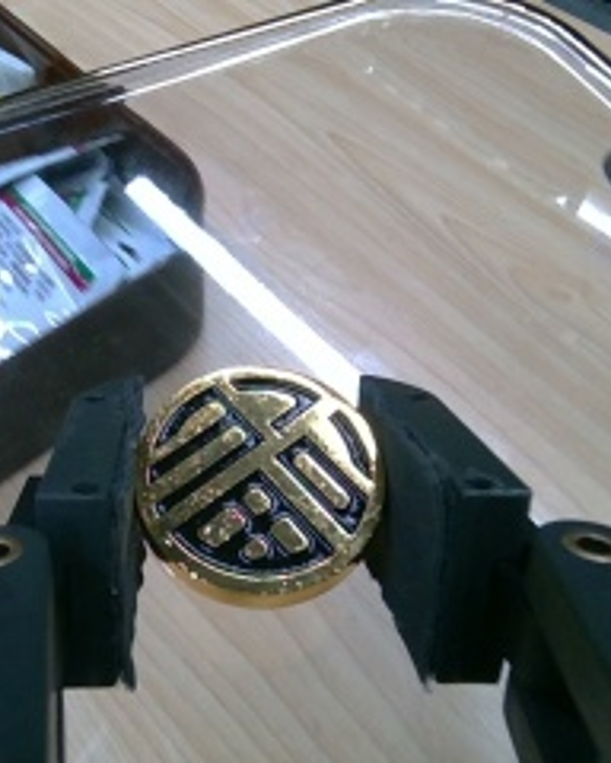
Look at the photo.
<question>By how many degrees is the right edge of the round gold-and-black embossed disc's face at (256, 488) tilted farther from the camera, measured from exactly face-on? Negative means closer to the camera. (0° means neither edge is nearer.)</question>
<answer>2</answer>
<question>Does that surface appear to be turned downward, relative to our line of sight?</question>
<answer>no</answer>
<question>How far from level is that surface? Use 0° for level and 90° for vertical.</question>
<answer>1 degree</answer>
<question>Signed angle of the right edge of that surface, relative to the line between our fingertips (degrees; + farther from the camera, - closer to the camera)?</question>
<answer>-3</answer>
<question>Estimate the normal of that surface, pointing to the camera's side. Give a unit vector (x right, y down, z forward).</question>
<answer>(0.09, -0.52, -0.85)</answer>
